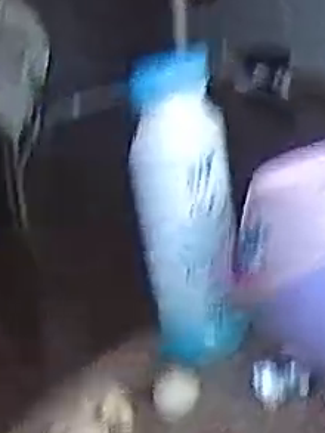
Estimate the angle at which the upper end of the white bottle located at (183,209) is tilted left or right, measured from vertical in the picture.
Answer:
5 degrees left
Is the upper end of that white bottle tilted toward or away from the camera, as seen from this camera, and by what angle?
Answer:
5 degrees toward
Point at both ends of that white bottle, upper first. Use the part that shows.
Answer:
(173,51) and (203,368)
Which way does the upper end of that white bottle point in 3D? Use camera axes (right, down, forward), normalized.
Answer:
[-0.18, -0.98, -0.08]
